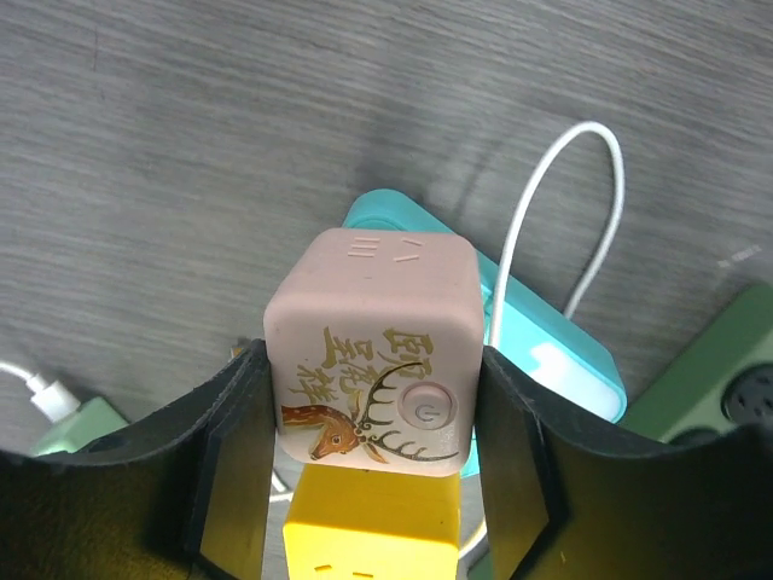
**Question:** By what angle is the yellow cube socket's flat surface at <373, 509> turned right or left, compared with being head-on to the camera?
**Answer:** left by 1°

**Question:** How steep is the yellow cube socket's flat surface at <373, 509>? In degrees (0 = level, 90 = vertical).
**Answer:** 72°

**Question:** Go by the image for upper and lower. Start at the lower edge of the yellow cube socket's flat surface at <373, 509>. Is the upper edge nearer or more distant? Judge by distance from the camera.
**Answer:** more distant

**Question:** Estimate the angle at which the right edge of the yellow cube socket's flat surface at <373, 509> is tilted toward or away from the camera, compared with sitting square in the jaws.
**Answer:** toward by 1°

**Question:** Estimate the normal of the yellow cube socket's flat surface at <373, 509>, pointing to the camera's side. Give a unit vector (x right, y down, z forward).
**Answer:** x=0.00, y=-0.77, z=-0.63

